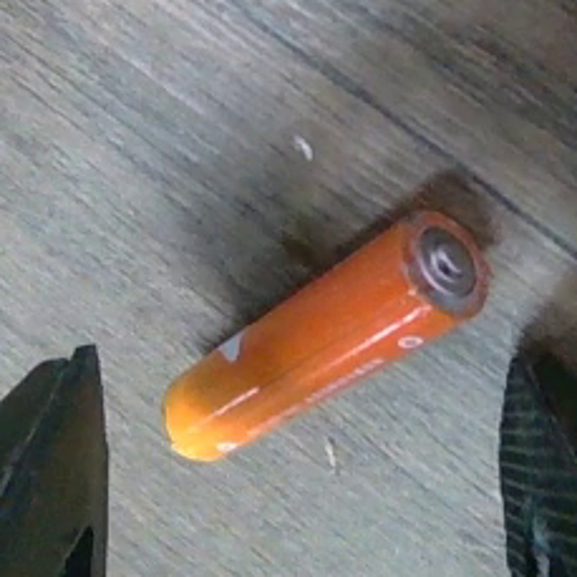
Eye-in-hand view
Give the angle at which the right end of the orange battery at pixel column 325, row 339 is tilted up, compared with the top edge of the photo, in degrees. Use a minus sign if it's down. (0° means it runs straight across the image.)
31

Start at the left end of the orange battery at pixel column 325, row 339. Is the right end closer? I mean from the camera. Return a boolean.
true

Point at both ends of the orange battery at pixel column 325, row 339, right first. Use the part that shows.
column 476, row 248 and column 166, row 434

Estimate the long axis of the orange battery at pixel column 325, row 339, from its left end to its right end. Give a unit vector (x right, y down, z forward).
x=0.58, y=-0.38, z=-0.72

